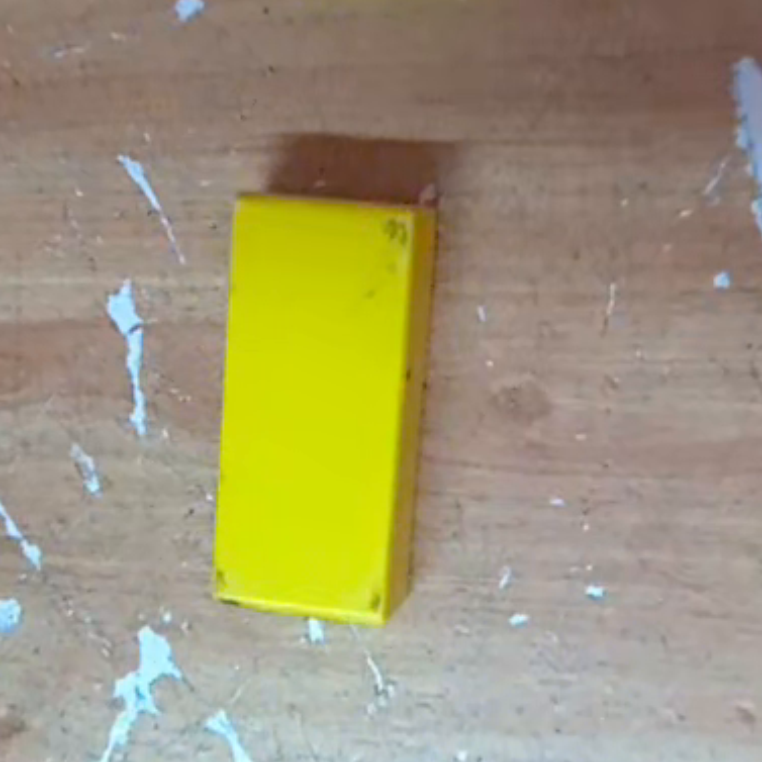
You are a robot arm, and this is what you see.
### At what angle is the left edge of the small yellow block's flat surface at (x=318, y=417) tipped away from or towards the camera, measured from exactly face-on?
Away from the camera by 17 deg.

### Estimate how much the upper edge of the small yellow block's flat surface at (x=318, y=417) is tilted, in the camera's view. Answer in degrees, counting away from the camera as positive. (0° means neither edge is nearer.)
-7

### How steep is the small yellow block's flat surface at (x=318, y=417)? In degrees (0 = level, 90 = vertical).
1 deg.

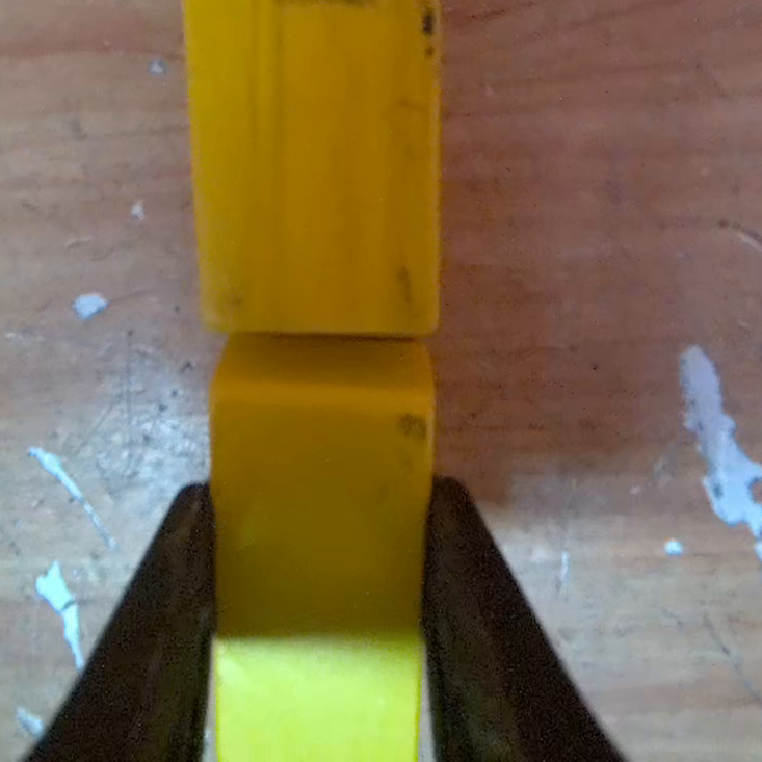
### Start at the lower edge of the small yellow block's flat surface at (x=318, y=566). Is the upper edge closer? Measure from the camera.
Yes.

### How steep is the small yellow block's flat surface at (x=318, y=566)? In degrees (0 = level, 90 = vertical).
3 deg.

